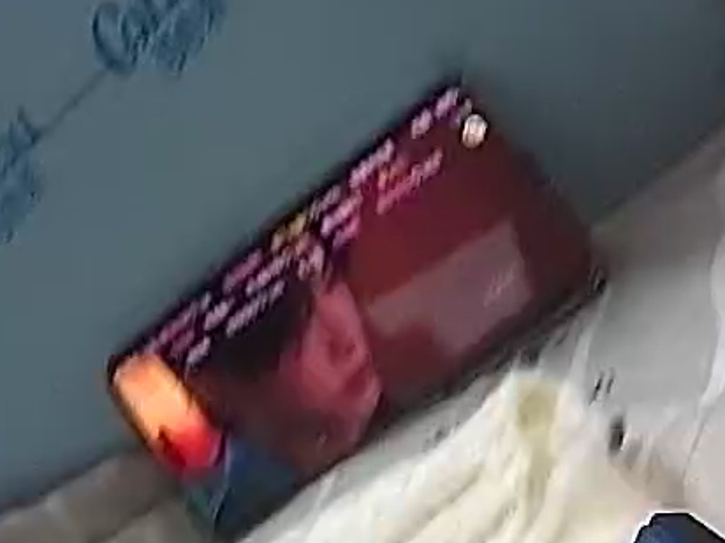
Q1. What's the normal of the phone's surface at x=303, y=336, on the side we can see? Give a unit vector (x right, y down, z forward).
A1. x=-0.47, y=0.02, z=-0.88

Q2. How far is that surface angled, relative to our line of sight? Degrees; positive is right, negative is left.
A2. -31

